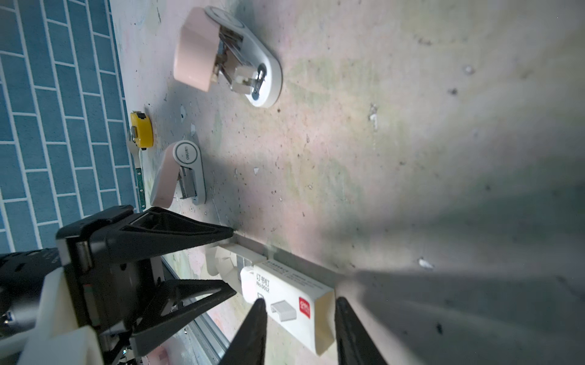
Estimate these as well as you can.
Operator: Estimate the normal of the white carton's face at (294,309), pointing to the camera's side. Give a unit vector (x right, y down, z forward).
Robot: [-0.72, 0.08, -0.69]
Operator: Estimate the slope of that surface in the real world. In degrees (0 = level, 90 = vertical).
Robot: 2°
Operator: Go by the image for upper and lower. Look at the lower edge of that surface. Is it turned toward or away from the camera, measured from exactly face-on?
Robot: away from the camera
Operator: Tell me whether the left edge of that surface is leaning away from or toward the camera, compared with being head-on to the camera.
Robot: away from the camera
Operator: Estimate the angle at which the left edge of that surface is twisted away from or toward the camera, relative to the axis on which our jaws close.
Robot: away from the camera by 46°
